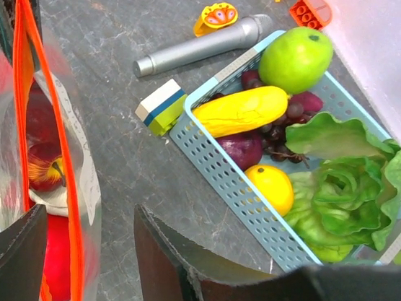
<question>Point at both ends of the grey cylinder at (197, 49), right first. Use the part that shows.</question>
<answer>(272, 23) and (134, 72)</answer>
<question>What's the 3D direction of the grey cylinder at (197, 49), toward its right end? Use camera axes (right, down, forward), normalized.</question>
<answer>x=0.81, y=-0.35, z=0.48</answer>
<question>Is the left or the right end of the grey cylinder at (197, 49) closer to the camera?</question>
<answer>The left end.</answer>
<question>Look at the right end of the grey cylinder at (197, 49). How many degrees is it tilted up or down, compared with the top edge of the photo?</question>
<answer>19 deg up.</answer>
